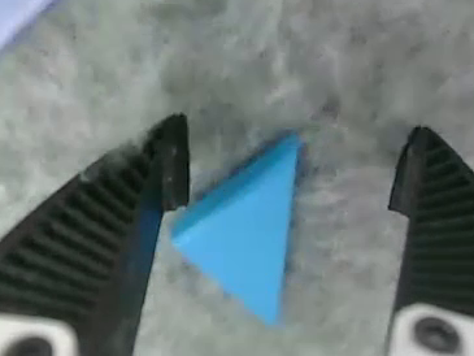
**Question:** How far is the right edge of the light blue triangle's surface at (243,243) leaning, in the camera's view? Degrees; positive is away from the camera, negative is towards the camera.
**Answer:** 0

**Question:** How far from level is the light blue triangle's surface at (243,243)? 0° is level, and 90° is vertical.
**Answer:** 2 degrees.

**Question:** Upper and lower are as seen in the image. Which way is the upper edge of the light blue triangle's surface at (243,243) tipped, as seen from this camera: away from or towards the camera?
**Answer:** Towards.

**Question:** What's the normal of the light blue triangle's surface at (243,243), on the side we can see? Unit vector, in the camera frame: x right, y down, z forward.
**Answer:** [-0.01, 0.60, -0.80]

